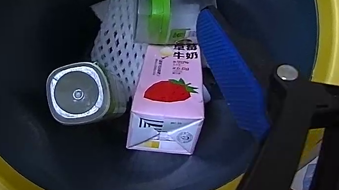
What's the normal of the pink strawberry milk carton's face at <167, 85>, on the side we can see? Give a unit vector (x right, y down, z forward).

x=-0.01, y=-0.76, z=-0.65

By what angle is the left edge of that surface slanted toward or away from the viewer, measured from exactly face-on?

Away by 1 degree.

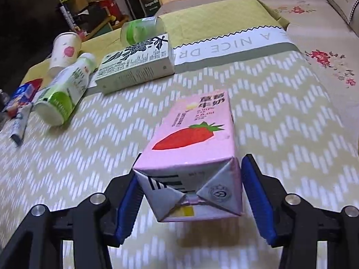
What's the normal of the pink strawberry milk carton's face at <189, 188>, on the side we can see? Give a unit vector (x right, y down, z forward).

x=-0.19, y=0.40, z=-0.89

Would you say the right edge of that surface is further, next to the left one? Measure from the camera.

No.

